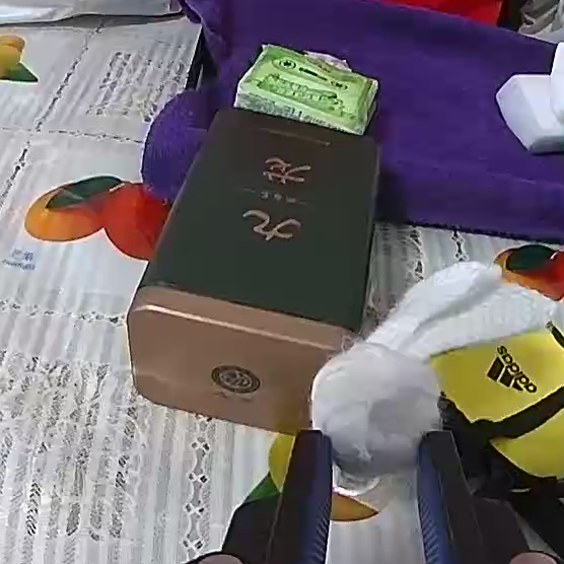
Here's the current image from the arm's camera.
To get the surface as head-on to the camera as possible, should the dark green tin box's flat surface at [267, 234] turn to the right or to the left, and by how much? turn it 10° to the left
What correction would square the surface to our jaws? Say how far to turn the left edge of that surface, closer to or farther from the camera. turn it 13° farther from the camera
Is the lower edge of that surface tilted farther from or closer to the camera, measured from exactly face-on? closer to the camera
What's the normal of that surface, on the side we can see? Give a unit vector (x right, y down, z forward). x=0.14, y=-0.63, z=-0.76
